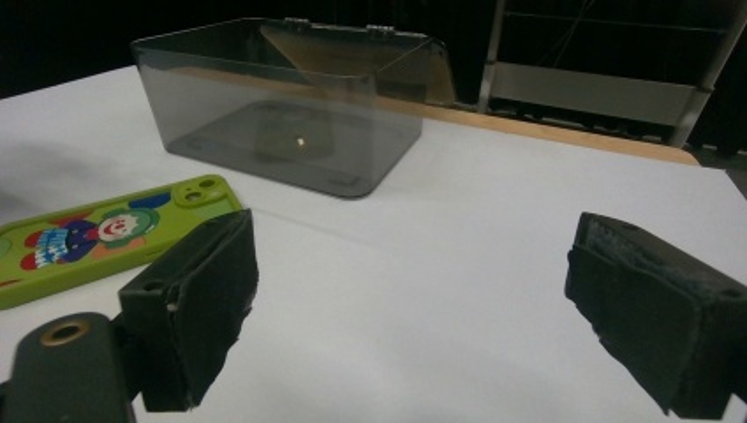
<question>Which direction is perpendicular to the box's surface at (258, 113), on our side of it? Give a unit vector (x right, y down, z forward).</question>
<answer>[-0.40, 0.53, -0.75]</answer>
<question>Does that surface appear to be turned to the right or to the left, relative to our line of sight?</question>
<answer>to the left</answer>
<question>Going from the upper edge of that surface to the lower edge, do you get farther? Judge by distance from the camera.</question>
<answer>yes</answer>
